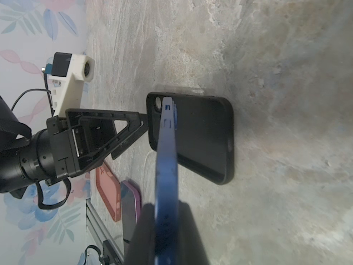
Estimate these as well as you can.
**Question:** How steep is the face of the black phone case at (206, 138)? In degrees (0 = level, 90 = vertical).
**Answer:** 1 deg

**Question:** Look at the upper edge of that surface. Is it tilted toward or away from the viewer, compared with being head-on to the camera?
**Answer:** toward

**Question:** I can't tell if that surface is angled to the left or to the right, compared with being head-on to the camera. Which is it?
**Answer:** left

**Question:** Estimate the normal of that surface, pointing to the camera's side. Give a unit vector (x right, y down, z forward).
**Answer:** [-0.84, 0.13, -0.53]

